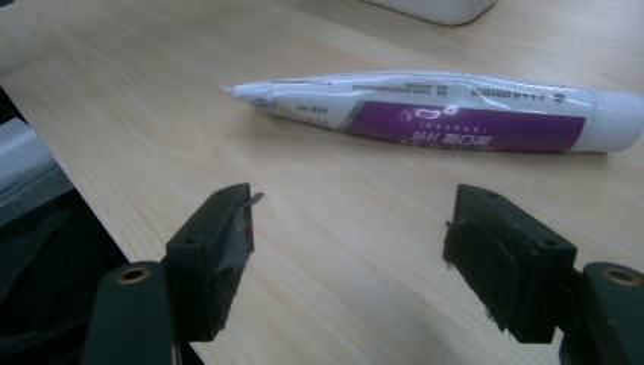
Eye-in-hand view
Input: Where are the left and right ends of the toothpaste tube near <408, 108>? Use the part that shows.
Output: <230, 93> and <642, 127>
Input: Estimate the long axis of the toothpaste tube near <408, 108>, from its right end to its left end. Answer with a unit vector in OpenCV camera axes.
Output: x=-0.97, y=-0.13, z=0.20
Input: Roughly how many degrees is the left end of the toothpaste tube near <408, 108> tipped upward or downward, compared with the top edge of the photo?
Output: up by 5 deg
